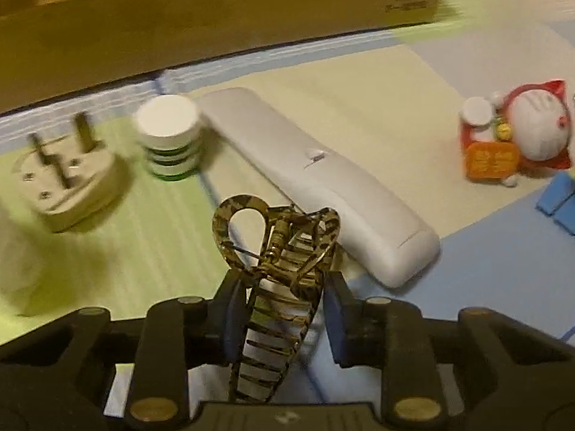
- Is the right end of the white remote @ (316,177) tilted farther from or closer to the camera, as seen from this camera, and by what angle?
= closer by 30°
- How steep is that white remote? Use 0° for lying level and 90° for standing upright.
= 4°
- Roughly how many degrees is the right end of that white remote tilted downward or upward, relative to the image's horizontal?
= down by 39°
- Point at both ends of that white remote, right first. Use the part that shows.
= (426,267) and (205,88)
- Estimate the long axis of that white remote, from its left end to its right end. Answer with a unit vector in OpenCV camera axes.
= (0.66, 0.60, -0.45)
